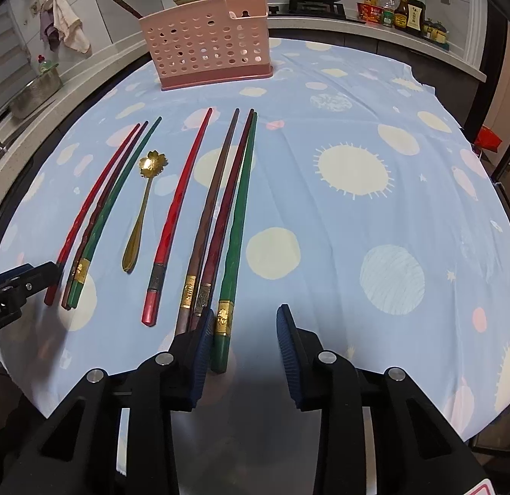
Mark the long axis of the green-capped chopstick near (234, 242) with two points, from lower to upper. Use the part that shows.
(216, 373) and (255, 113)
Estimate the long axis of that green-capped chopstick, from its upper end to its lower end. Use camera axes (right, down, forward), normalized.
[-0.09, 0.87, -0.49]
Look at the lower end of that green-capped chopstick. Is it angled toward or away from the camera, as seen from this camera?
toward
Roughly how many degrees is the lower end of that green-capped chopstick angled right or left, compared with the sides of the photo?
8° left
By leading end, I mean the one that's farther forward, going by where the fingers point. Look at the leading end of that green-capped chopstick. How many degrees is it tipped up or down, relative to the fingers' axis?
48° up
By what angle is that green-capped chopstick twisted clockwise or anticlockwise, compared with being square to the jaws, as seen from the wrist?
8° clockwise
